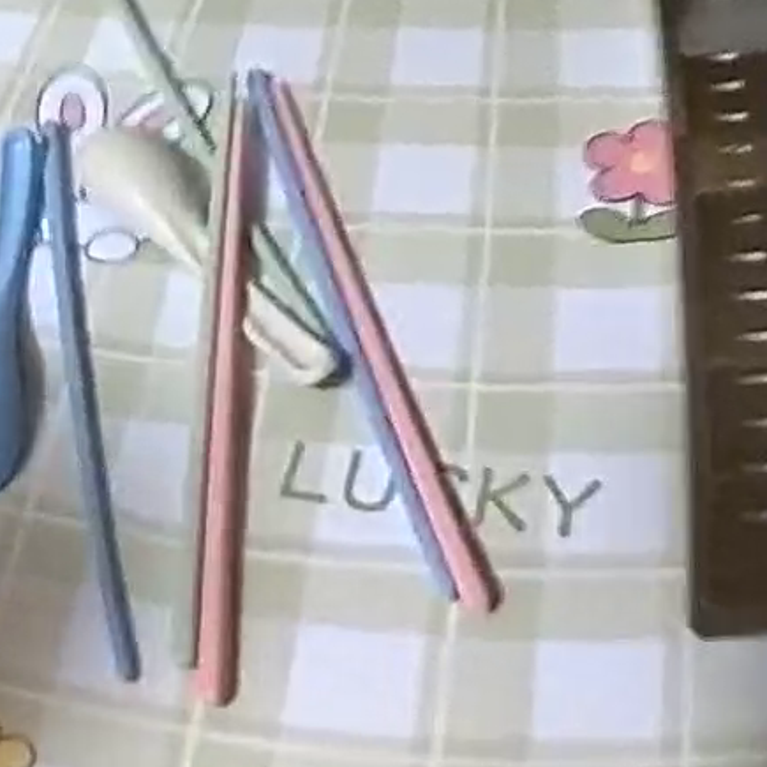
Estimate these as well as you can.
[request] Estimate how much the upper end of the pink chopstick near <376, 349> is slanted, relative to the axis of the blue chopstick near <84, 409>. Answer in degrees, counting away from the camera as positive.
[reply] 2
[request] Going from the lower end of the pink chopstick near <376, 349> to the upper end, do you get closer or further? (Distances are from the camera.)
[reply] further
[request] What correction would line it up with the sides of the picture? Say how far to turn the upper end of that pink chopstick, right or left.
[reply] turn it right by 22 deg
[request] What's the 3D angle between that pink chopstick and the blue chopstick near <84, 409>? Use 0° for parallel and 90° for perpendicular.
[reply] 4 deg
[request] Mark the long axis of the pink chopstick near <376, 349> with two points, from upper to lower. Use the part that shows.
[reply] <272, 78> and <489, 611>
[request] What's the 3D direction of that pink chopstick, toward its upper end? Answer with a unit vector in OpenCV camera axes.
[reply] x=-0.32, y=-0.83, z=0.46
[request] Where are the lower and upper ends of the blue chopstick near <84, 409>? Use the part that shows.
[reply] <131, 681> and <54, 129>
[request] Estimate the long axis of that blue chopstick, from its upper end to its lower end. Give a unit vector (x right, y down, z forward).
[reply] x=0.27, y=0.86, z=-0.43
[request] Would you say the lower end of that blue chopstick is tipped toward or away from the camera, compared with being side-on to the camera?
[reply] toward the camera
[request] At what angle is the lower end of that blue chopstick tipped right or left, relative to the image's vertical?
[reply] right by 8 deg
